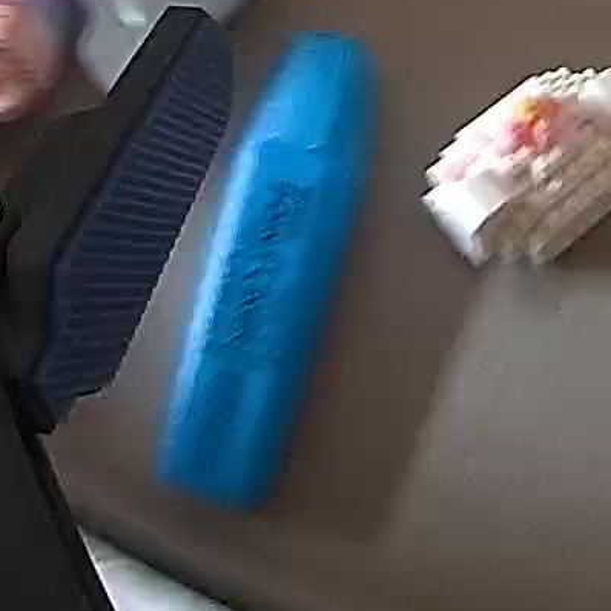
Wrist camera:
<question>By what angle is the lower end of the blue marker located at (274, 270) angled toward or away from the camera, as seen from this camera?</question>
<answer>toward the camera by 9°</answer>
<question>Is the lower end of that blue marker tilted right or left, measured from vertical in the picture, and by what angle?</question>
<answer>left by 18°</answer>
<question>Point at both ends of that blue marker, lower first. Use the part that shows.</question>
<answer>(204, 498) and (349, 39)</answer>
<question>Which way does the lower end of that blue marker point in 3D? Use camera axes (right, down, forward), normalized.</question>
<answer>[-0.29, 0.95, -0.12]</answer>
